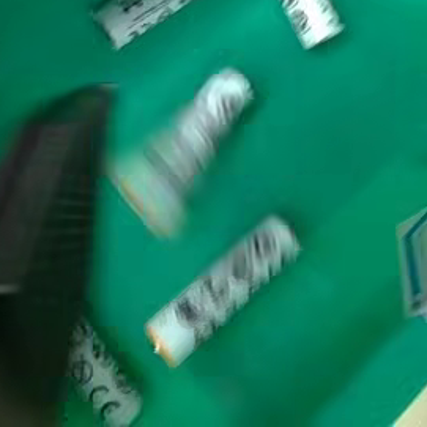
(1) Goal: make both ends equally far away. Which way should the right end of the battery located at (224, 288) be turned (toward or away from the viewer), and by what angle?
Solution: turn it 6° toward the viewer
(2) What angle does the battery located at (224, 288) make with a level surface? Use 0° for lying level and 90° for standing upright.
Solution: 3°
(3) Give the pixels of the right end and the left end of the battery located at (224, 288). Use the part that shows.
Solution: (287, 226) and (158, 354)
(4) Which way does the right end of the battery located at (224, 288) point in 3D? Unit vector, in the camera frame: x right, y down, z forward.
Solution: x=0.73, y=-0.66, z=0.16
